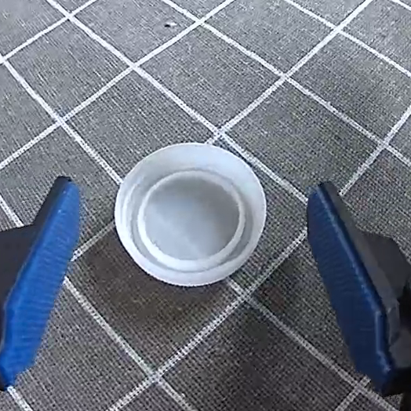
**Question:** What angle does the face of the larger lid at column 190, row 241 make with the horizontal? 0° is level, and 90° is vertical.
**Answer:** 28 deg

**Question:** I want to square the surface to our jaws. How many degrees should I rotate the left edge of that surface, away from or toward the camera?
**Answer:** Turn it 7 deg toward the camera

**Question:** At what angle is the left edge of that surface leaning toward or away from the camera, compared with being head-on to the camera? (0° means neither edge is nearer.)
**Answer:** 6 deg away

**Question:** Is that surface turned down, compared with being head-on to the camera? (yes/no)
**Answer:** Yes

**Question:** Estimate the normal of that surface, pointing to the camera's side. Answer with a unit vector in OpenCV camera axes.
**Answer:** x=-0.08, y=0.07, z=-0.99

